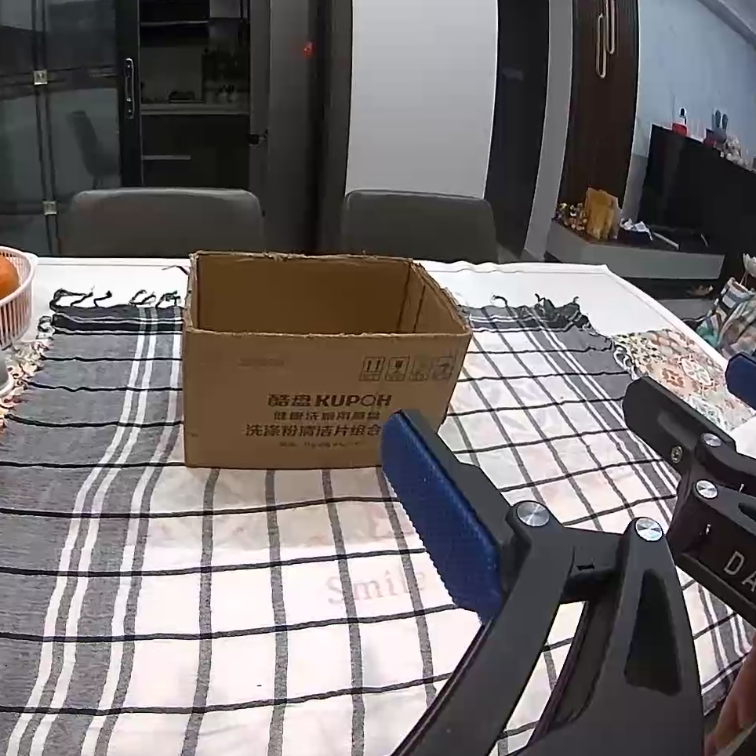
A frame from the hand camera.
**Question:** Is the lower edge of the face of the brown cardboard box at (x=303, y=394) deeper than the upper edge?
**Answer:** yes

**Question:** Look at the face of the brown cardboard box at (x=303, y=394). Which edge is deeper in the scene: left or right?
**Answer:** right

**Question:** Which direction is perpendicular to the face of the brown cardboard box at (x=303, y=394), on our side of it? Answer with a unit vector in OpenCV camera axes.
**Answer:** x=0.24, y=0.61, z=-0.75

